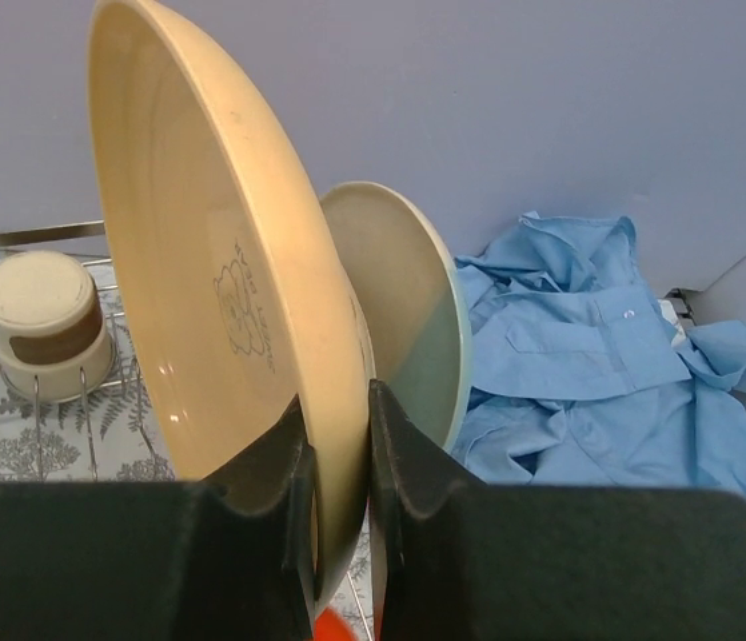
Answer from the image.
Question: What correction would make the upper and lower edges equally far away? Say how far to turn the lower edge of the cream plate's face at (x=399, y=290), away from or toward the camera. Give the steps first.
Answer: Normal (right, down, forward): [-0.79, 0.07, -0.61]
Result: turn it toward the camera by 3°

